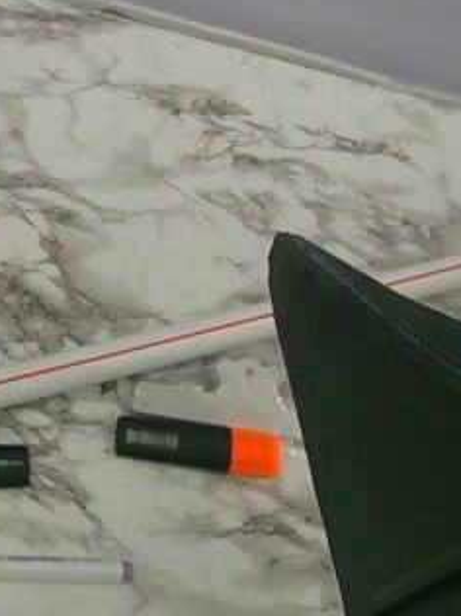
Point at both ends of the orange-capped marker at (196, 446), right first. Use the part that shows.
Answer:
(280, 459) and (115, 433)
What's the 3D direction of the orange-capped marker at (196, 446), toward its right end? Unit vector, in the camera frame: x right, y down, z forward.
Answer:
x=0.96, y=0.14, z=0.25
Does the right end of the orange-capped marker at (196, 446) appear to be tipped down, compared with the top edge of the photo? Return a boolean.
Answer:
True
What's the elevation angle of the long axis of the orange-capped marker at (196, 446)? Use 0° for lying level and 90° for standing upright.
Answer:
2 deg.
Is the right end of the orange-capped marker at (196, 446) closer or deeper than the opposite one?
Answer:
Deeper.
